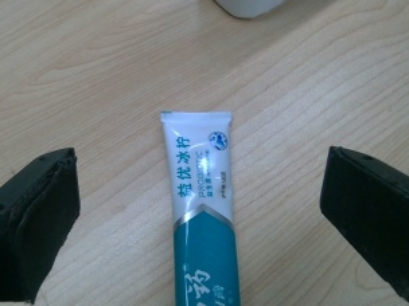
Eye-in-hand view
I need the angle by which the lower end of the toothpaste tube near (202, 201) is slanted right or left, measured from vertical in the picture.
Right by 3 degrees
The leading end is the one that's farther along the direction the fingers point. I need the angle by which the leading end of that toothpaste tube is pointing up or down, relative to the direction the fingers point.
Up by 48 degrees
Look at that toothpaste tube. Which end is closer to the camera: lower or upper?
Lower
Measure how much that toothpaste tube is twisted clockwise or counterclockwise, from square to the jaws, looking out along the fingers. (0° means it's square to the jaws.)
0 degrees
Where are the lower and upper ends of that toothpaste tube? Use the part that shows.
(206, 305) and (197, 109)
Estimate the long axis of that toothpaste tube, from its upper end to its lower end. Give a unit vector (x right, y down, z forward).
[0.05, 0.92, -0.39]
